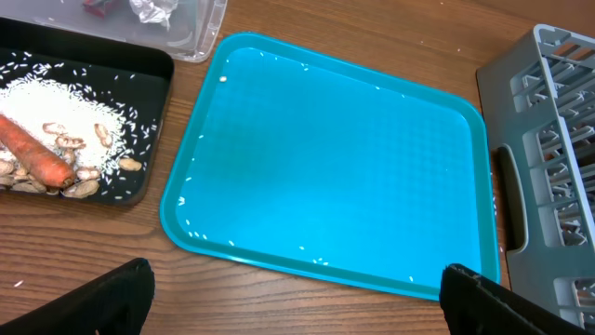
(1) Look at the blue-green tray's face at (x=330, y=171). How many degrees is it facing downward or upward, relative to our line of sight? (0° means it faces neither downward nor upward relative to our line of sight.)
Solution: 21° up
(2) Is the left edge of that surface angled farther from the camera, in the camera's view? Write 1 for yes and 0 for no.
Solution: 0
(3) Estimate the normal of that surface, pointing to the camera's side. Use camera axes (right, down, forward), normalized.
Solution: x=0.23, y=-0.35, z=-0.91
